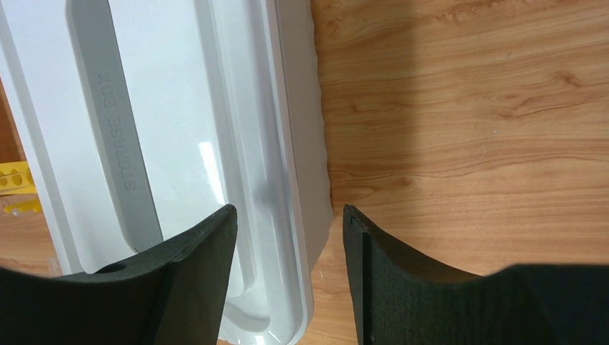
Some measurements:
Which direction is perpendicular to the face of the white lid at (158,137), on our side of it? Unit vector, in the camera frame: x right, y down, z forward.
[-0.35, 0.24, -0.91]

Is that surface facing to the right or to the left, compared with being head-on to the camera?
left

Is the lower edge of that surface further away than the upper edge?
yes

